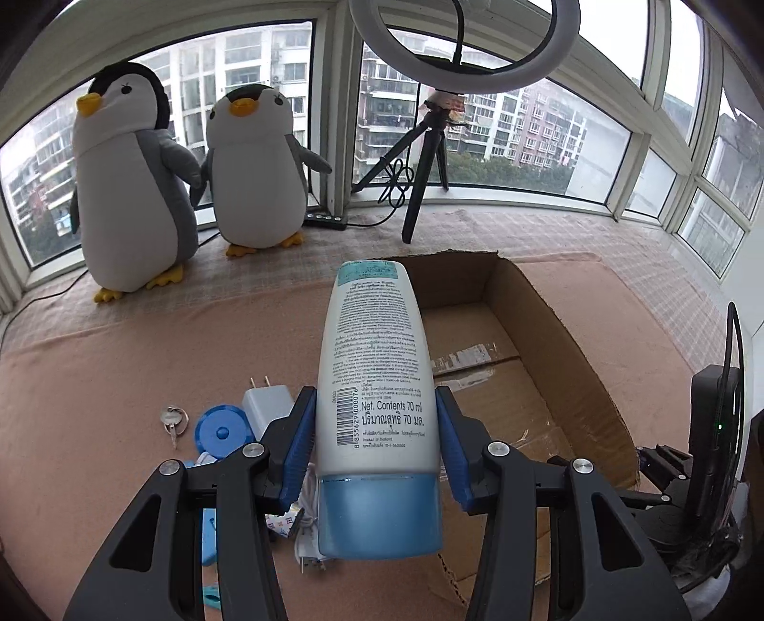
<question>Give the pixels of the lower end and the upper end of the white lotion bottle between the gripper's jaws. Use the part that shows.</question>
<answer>column 382, row 558 and column 372, row 260</answer>
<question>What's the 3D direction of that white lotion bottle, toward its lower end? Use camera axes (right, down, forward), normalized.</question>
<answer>x=0.04, y=0.80, z=-0.60</answer>
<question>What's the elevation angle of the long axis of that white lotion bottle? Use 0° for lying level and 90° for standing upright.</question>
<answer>8°</answer>
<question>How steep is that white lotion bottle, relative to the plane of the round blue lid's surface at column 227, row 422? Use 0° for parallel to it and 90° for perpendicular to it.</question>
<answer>6°</answer>
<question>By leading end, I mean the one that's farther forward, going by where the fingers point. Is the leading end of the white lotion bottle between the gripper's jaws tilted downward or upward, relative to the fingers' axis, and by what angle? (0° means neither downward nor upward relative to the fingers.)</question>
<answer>Upward by 39°</answer>
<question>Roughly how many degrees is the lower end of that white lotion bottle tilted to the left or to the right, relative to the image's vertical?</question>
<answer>To the right by 2°</answer>
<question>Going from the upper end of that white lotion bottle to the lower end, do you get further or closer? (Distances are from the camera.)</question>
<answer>Closer</answer>
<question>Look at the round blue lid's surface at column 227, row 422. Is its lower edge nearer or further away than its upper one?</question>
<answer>Nearer</answer>
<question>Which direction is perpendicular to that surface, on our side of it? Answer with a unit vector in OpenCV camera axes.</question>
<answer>x=0.08, y=-0.68, z=-0.73</answer>
